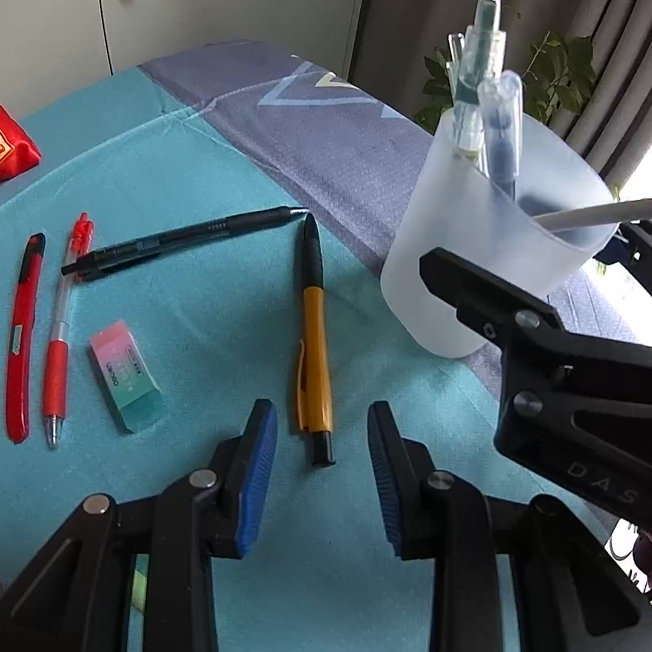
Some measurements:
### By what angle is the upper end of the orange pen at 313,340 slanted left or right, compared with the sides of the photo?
1° left.

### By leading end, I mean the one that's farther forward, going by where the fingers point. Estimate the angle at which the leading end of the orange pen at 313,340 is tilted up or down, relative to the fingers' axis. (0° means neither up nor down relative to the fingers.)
45° up.

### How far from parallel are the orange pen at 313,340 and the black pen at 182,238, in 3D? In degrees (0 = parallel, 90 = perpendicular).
68°.

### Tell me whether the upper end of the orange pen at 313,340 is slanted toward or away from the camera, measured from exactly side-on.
Away.

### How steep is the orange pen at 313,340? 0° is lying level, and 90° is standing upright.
1°.

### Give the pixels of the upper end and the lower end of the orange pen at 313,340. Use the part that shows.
311,214 and 316,466

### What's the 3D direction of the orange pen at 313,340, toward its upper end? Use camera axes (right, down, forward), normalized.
x=-0.03, y=-0.87, z=0.49

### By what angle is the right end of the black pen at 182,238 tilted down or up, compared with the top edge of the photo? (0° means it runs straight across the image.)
15° up.

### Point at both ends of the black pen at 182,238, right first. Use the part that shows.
307,210 and 62,275

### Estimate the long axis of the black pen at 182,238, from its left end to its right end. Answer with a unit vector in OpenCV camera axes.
x=0.91, y=-0.28, z=0.32

